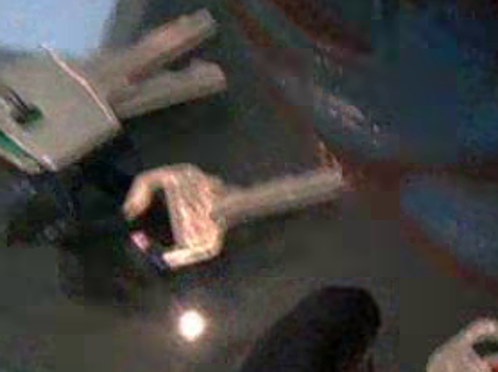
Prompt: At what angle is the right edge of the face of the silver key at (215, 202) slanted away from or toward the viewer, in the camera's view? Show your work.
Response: Normal (right, down, forward): [-0.06, -0.38, -0.92]
Result: Toward by 6 deg.

